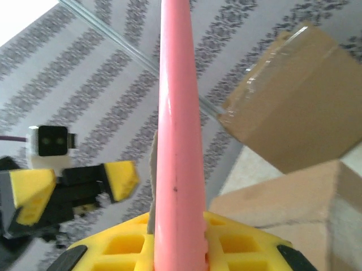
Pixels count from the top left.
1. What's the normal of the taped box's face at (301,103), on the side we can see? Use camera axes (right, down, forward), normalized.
[-0.18, 0.36, -0.92]
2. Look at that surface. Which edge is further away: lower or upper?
lower
